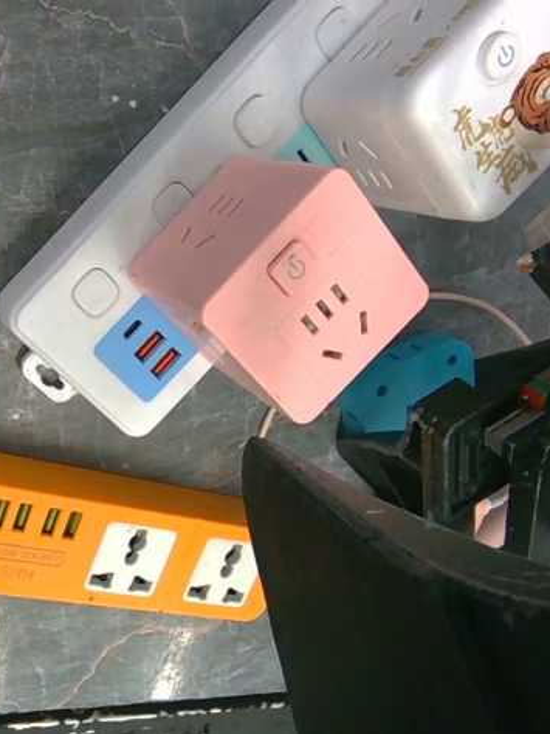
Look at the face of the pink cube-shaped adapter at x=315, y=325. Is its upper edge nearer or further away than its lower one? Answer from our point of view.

Nearer

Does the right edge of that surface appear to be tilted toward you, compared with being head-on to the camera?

No

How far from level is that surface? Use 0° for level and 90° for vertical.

1°

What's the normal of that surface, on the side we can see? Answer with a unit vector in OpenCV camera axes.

x=0.54, y=0.33, z=-0.78

